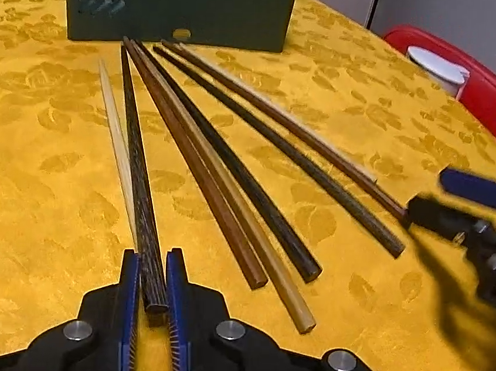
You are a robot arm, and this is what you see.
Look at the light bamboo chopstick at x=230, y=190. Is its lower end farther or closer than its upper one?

closer

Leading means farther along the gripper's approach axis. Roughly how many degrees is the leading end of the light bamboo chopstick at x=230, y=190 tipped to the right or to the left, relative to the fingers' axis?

18 deg to the left

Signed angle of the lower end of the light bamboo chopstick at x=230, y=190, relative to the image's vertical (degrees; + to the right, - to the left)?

31

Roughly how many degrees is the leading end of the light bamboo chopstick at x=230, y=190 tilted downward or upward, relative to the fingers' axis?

29 deg upward

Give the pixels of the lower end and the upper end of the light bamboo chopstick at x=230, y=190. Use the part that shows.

x=309, y=330 and x=142, y=54

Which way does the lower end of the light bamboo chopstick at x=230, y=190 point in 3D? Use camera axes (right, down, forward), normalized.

x=0.46, y=0.69, z=-0.56

